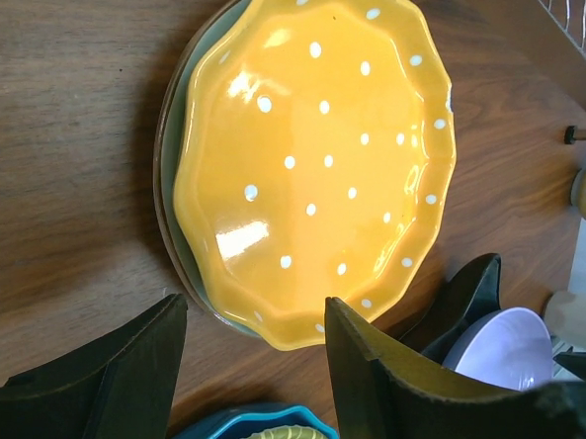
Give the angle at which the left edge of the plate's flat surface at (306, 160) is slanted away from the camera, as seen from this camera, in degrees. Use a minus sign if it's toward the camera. -40
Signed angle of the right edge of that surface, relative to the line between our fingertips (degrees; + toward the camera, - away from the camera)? -35
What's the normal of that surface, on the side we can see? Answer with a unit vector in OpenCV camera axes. (0.62, 0.19, -0.76)
